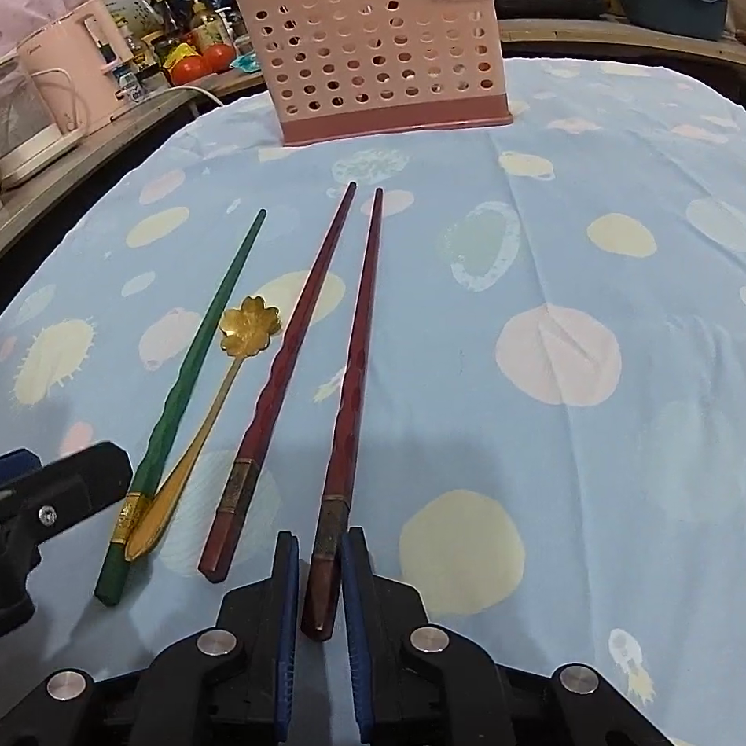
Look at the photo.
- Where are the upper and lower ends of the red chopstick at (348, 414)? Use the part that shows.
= (380, 189) and (313, 640)
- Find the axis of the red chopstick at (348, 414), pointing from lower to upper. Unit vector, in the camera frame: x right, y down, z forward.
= [0.08, -0.71, 0.70]
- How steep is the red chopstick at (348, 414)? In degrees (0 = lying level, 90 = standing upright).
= 1°
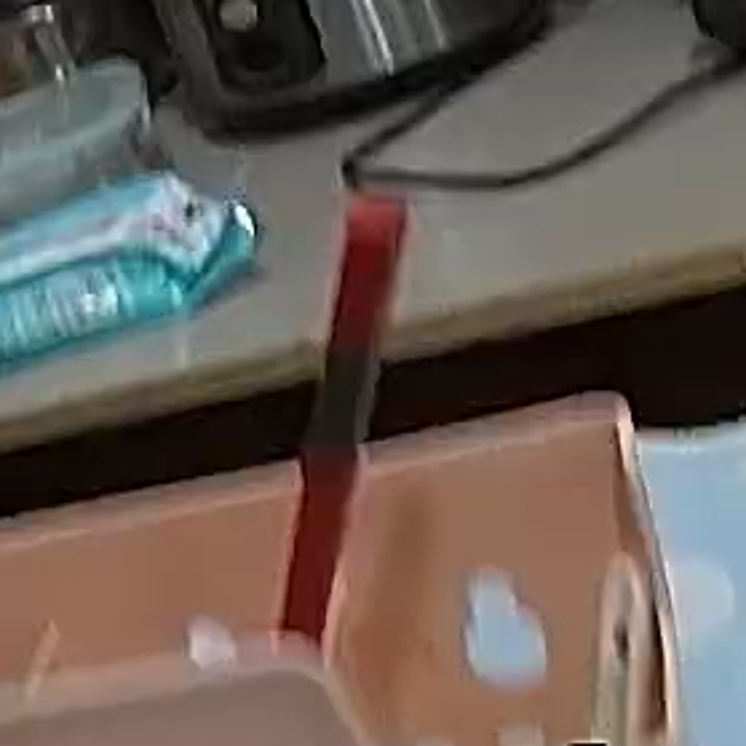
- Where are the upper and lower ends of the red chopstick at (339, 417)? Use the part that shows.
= (383, 192) and (298, 642)
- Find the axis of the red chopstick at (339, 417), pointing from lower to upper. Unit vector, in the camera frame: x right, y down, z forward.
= [0.16, -0.81, -0.56]
